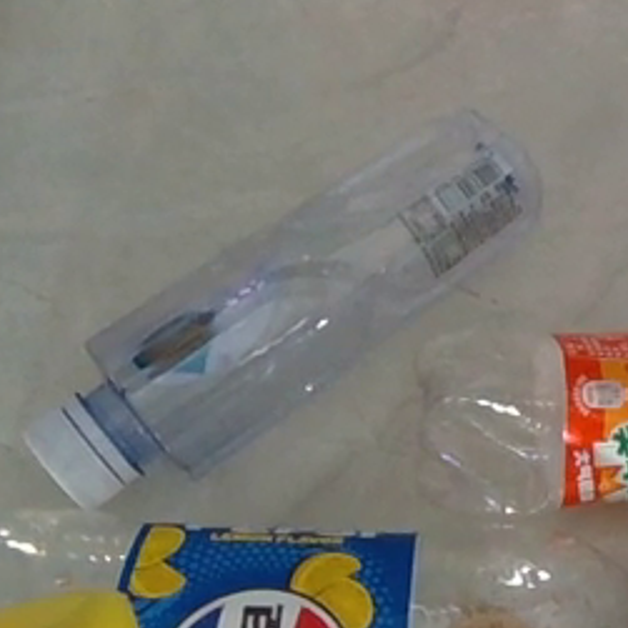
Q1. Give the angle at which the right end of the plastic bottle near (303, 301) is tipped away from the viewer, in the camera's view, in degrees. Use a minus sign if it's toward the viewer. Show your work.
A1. Ends: right (518, 145); left (58, 481)
Axis, left to right (right, down, forward): x=0.79, y=-0.61, z=0.06
Result: 4

